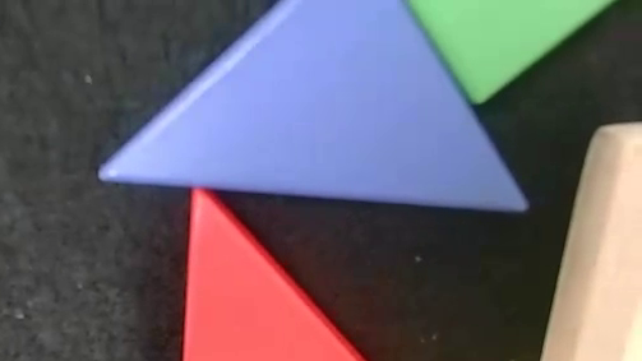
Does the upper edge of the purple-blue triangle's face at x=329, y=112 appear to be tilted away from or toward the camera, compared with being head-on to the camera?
Toward.

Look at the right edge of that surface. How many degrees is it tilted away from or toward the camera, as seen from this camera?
9 degrees away.

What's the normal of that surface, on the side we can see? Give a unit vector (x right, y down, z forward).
(0.14, 0.34, -0.93)

